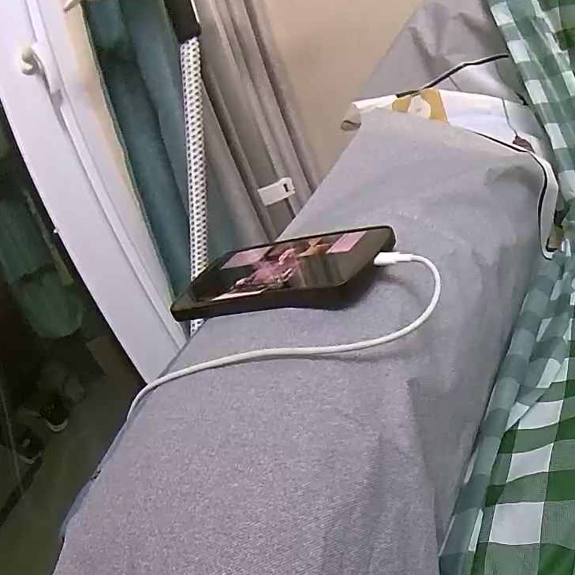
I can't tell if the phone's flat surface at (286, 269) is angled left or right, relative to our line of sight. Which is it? Left
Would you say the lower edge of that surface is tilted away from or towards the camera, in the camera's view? Towards the camera
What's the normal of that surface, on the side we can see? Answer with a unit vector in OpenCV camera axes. [-0.39, -0.83, -0.40]
